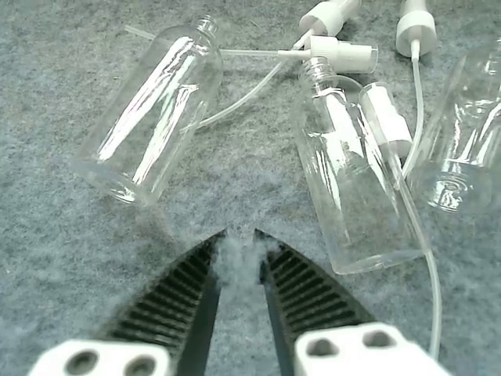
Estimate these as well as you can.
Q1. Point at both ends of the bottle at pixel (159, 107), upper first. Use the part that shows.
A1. (210, 17) and (109, 194)

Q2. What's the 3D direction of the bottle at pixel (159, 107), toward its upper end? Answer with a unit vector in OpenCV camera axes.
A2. (0.35, -0.86, 0.37)

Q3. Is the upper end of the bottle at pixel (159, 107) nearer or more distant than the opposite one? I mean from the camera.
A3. More distant.

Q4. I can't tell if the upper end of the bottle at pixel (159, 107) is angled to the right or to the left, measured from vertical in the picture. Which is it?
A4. To the right.

